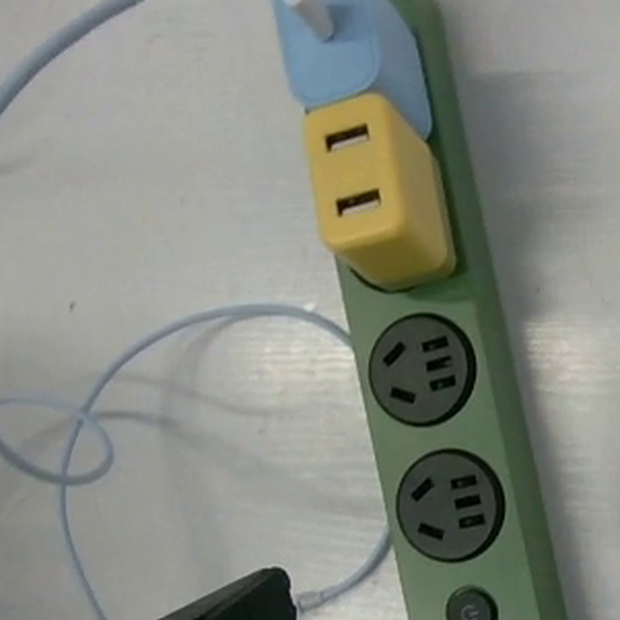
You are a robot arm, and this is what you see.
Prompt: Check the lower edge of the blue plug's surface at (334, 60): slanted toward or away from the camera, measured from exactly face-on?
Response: Toward

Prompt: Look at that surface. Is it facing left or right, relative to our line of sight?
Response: Left

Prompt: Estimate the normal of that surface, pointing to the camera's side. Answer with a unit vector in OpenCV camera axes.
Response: (-0.47, -0.18, -0.86)

